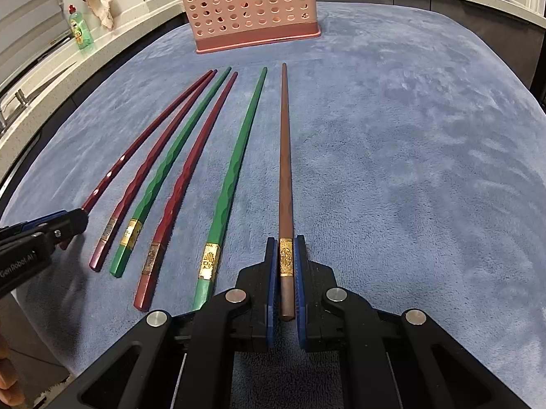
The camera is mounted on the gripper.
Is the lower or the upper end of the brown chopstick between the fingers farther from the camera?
The upper end
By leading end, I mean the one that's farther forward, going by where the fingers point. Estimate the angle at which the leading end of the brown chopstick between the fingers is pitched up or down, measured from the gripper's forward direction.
34 degrees up
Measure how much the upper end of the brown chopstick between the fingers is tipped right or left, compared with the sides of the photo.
1 degree left
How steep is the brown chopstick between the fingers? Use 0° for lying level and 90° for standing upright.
2 degrees
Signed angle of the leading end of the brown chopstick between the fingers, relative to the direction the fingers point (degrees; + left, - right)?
1
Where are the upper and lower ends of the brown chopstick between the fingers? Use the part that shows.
(284, 63) and (287, 320)
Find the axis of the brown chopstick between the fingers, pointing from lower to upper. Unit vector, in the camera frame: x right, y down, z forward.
(0.02, -0.81, 0.59)
